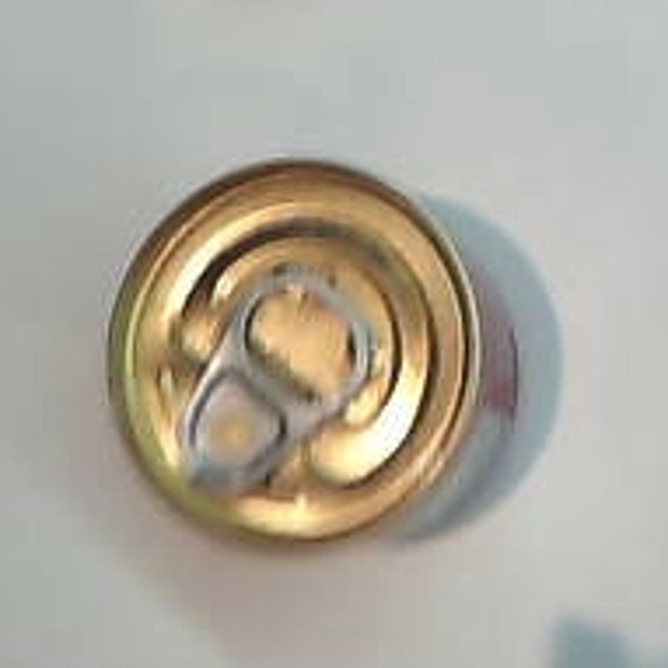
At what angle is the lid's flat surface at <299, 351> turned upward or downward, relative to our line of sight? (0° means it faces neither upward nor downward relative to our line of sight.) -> up by 10 degrees
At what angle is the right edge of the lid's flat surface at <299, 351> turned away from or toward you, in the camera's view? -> toward by 15 degrees
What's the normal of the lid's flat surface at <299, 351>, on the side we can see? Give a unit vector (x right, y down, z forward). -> [-0.24, -0.17, -0.96]
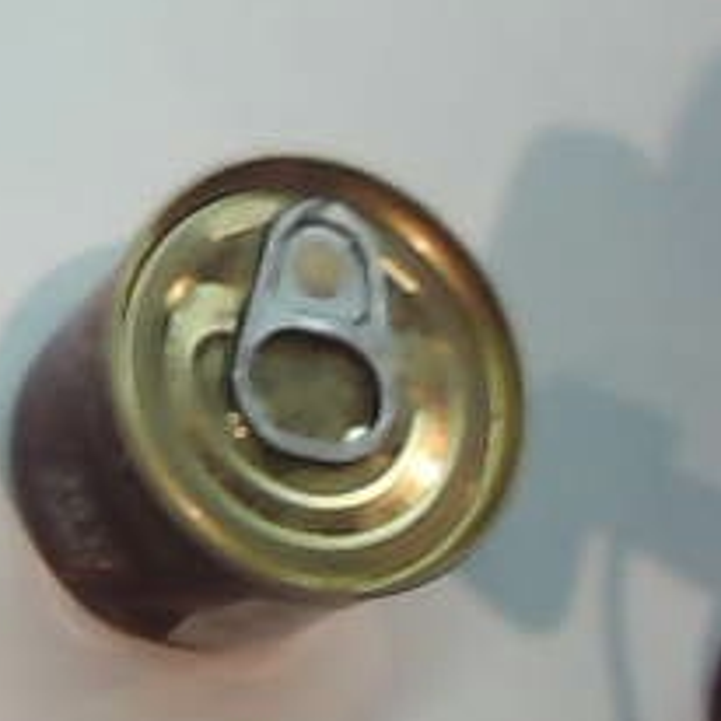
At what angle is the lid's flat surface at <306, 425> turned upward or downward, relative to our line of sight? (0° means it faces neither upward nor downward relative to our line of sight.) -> up by 21 degrees
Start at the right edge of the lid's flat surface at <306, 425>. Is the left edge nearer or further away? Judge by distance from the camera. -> nearer
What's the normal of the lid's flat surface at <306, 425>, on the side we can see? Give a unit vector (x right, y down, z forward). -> [0.47, -0.35, -0.81]
